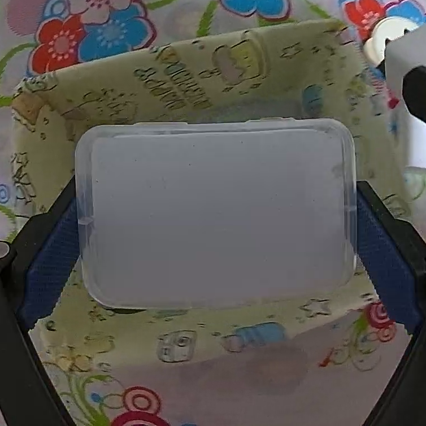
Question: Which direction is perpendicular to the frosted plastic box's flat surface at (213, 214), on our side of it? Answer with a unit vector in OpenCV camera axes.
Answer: x=0.04, y=0.14, z=-0.99

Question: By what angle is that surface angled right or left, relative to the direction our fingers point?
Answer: 2° right

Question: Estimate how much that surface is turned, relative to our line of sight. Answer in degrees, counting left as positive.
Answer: -2

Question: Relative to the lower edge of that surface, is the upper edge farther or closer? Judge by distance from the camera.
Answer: Closer

